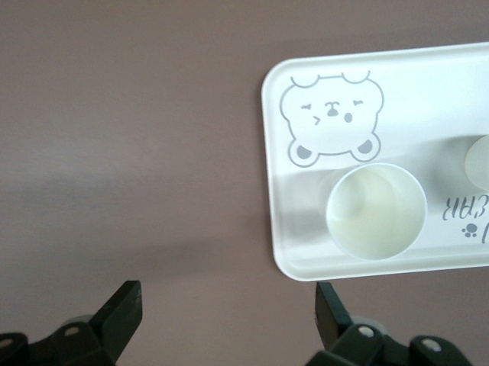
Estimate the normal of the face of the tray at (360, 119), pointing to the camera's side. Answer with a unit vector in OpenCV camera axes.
[-0.01, 0.10, -0.99]

